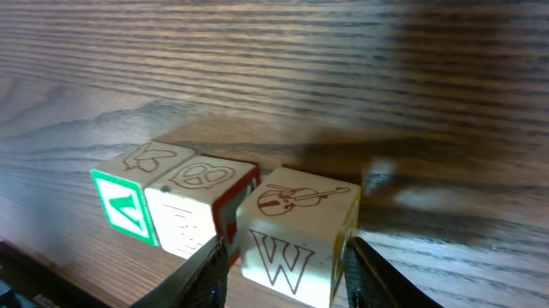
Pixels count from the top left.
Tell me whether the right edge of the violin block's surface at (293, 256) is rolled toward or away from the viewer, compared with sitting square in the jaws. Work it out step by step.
Normal (right, down, forward): [-0.42, 0.36, -0.83]
Line between the fingertips: [1.00, 0.01, -0.04]
Result: toward
